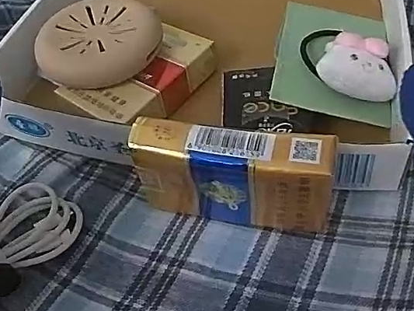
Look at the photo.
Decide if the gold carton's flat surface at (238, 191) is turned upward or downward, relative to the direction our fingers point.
Down

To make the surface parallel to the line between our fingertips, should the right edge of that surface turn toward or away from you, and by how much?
Turn it away from me by 16 deg

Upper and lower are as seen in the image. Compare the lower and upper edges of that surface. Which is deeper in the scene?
Lower

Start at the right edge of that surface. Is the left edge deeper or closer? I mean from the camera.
Deeper

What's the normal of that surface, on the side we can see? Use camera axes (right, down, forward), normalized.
[-0.26, 0.79, -0.56]

